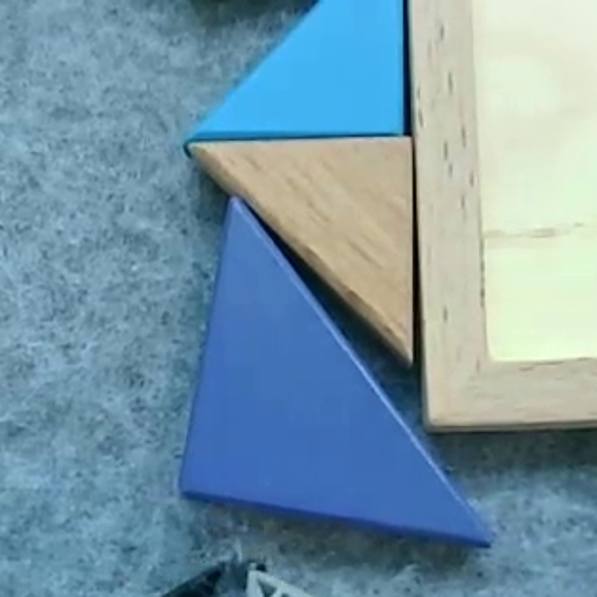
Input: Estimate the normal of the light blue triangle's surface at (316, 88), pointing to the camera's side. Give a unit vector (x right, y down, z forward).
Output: [-0.06, -0.26, -0.96]
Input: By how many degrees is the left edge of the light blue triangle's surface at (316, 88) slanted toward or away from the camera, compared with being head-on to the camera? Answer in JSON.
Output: {"direction": "away", "degrees": 3}
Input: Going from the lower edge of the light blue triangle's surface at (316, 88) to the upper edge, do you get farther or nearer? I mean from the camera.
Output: Farther.
